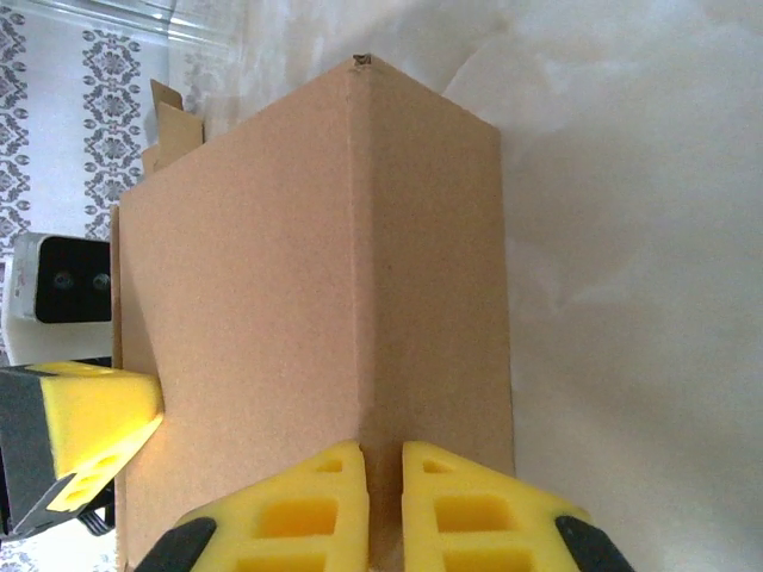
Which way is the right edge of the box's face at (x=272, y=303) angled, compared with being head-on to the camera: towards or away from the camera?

Towards the camera

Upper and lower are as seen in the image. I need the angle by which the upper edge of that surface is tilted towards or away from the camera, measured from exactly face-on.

3° towards the camera

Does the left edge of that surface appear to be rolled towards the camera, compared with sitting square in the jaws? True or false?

False

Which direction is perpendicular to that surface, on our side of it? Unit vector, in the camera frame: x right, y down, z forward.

(-0.70, 0.01, -0.72)

